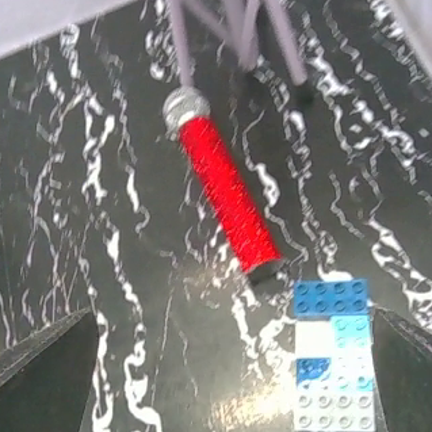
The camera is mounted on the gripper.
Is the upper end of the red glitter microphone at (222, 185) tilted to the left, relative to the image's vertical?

yes

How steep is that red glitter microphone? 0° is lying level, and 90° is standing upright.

2°

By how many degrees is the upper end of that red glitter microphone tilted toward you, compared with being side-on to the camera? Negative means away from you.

-31

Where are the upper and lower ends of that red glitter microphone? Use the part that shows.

(175, 90) and (268, 277)

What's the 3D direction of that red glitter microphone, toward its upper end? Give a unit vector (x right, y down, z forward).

x=-0.38, y=-0.80, z=0.46

